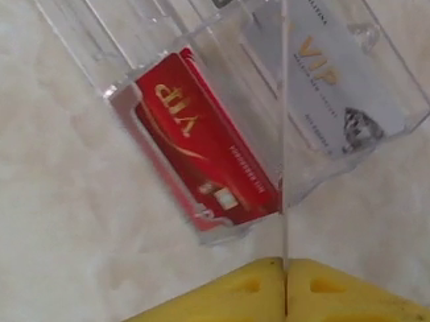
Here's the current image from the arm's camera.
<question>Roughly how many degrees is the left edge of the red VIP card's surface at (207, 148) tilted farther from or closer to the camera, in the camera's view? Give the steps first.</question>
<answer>Normal (right, down, forward): x=-0.47, y=0.44, z=-0.77
Result: Farther by 32 deg.</answer>
